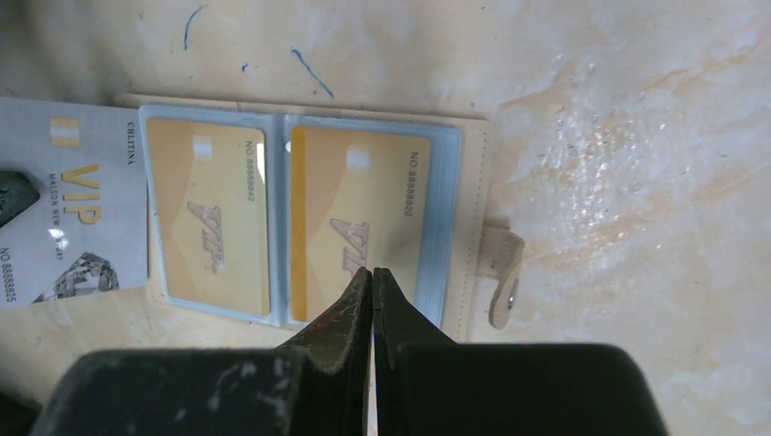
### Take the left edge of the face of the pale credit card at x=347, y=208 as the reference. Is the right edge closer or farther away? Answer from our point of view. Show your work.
Normal (right, down, forward): (-0.20, 0.29, -0.93)
Result: closer

